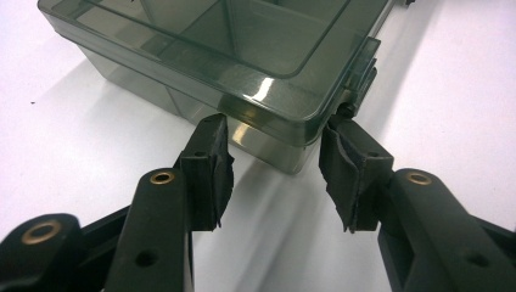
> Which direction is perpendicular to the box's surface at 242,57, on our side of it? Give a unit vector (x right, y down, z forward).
(-0.06, -0.52, -0.85)
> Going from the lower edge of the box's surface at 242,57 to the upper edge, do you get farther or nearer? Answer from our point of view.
farther
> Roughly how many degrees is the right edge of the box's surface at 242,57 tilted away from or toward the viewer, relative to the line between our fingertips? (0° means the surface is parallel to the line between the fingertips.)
3 degrees toward
